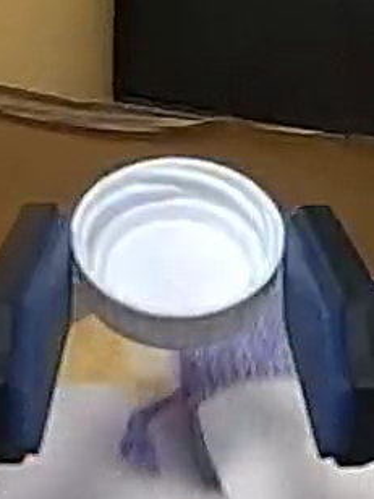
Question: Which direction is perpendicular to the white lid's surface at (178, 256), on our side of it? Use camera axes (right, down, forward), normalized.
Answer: x=0.07, y=-0.37, z=-0.93

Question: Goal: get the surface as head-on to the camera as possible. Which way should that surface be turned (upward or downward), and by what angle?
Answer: Turn it downward by 21°.

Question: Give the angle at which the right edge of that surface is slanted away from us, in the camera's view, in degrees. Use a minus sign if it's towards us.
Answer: 4

